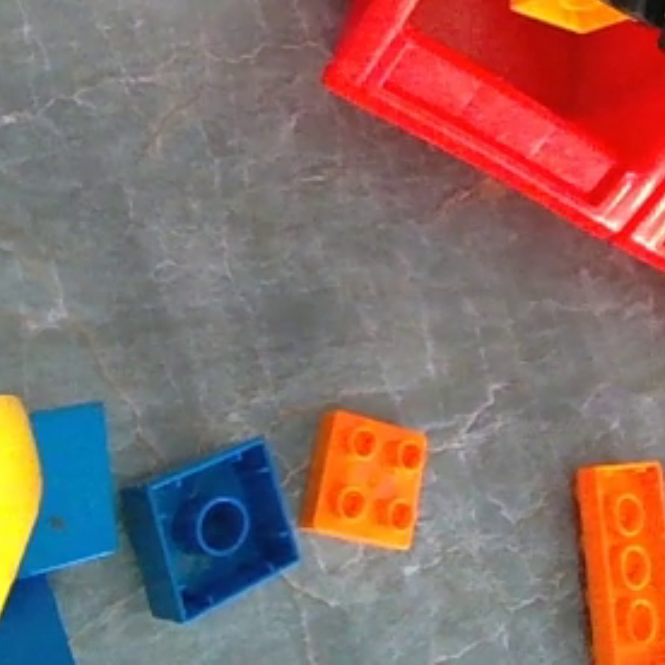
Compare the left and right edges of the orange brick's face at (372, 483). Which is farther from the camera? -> the right edge
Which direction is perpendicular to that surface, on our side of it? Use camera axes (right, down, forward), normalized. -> [0.45, -0.16, -0.88]
